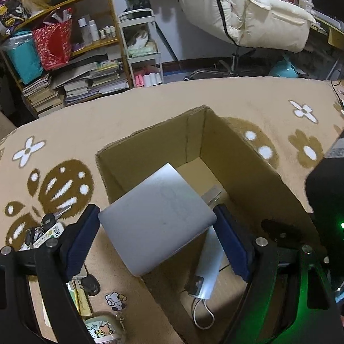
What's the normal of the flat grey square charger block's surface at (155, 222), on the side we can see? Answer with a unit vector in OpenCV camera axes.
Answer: (-0.06, -0.37, -0.93)
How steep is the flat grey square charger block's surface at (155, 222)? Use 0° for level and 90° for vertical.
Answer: 10 degrees.
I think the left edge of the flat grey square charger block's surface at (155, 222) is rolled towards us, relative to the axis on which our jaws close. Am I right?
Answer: No.
